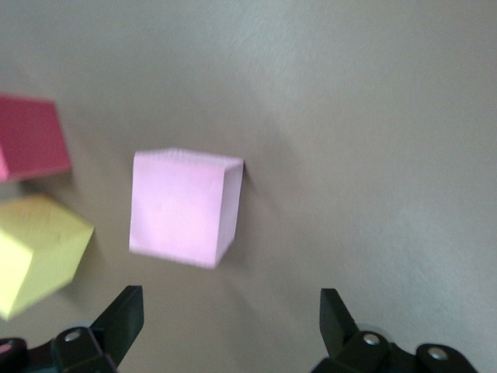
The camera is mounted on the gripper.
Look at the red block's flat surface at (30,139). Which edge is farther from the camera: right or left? The right edge.
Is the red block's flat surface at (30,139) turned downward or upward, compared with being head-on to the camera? Upward.
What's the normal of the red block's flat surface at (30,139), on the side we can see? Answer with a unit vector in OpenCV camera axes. (0.96, -0.14, -0.23)
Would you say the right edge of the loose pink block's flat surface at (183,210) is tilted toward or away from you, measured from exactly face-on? Toward me.
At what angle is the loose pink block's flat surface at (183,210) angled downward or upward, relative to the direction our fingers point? Downward by 6 deg.
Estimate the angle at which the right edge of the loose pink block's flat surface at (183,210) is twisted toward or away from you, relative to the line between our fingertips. Toward me by 8 deg.
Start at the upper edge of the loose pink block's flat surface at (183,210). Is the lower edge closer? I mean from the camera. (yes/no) No.
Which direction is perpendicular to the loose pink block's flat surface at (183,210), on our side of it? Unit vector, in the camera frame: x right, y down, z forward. (-0.16, 0.18, -0.97)
